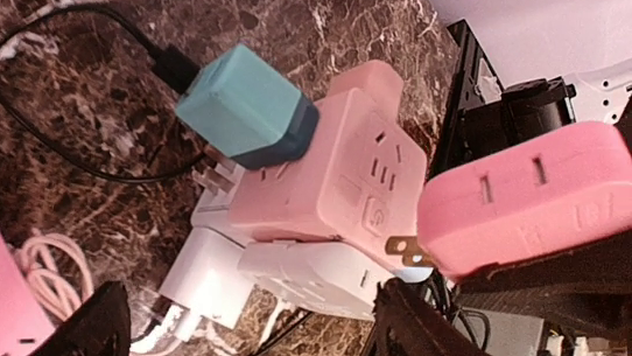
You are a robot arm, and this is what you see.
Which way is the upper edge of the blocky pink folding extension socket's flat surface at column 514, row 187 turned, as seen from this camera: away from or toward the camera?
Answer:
away
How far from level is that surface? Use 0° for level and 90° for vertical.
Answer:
84 deg
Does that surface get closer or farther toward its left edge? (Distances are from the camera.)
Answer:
farther
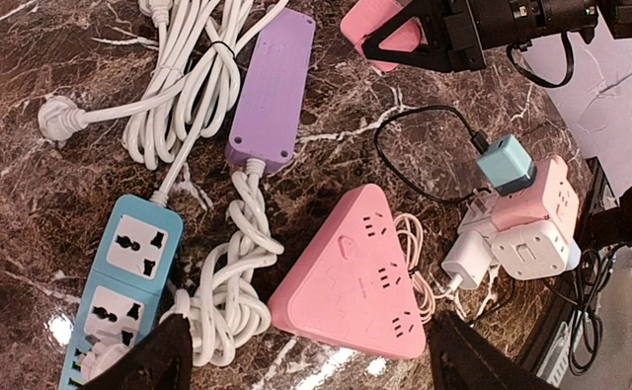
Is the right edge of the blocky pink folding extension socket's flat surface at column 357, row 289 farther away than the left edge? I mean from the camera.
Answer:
yes
